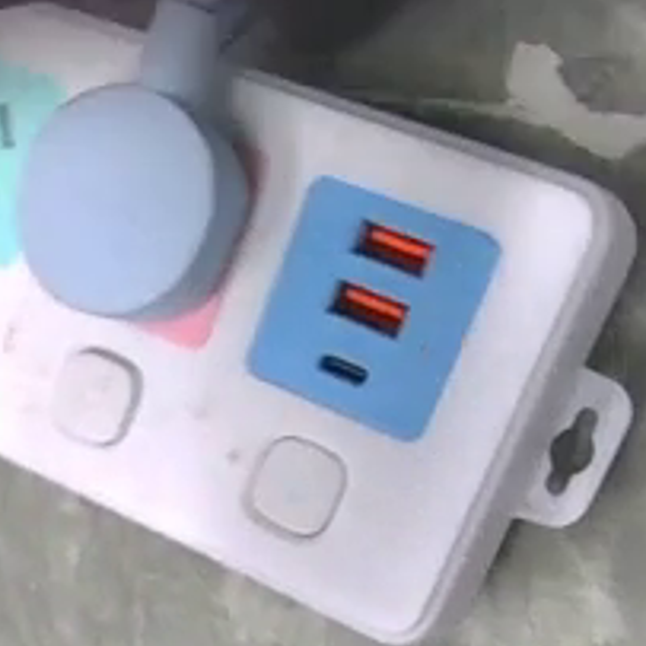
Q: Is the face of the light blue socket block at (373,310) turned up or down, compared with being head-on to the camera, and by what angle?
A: 5 degrees up.
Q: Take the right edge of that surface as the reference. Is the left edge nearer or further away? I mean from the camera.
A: Further away.
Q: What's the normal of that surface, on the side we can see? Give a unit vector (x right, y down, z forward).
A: [-0.24, -0.07, -0.97]
